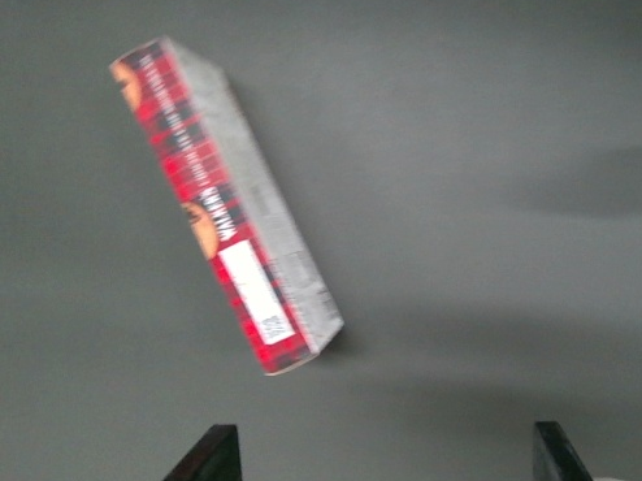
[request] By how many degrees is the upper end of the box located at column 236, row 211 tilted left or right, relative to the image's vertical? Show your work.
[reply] Ends: upper column 153, row 40; lower column 308, row 359
Result: Left by 26°
